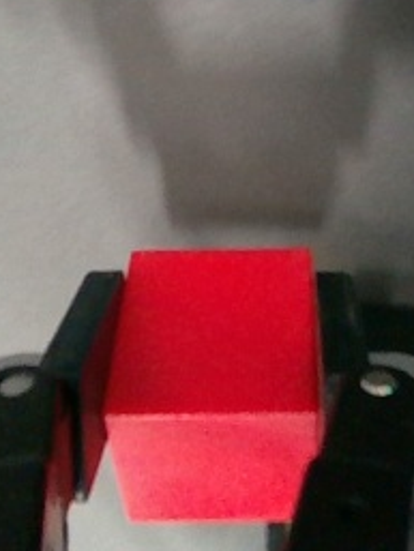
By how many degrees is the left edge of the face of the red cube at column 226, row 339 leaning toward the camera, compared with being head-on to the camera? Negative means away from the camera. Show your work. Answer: Normal (right, down, forward): x=-0.05, y=-0.65, z=-0.76
Result: -2
